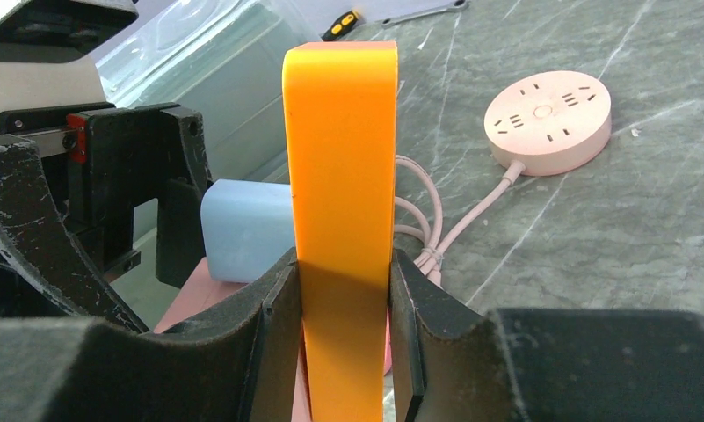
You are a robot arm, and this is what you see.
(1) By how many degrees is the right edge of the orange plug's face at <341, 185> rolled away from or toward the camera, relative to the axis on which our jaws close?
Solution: 2 degrees toward the camera
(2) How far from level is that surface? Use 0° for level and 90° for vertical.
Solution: 70 degrees
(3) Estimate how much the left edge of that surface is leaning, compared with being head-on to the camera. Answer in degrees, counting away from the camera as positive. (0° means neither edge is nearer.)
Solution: 6
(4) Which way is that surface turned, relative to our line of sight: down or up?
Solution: Down
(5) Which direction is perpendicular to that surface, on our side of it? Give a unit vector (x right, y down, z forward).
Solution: (-0.07, 0.52, -0.85)
